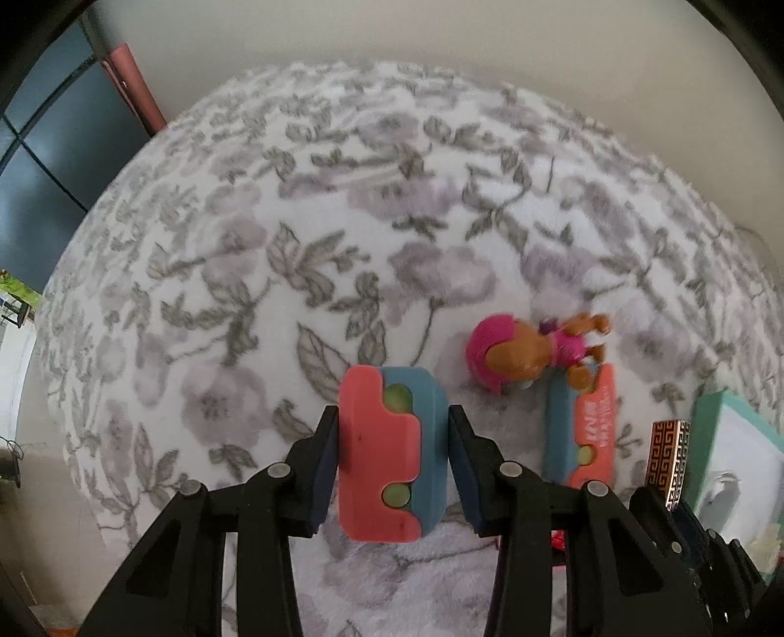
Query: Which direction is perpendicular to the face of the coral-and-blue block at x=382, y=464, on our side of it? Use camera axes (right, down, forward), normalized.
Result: (-0.04, -0.35, -0.94)
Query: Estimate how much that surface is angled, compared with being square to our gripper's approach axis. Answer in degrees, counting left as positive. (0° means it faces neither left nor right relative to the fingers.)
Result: 4
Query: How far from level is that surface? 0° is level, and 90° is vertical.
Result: 4 degrees
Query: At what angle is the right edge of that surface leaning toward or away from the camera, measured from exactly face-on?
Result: 4 degrees toward
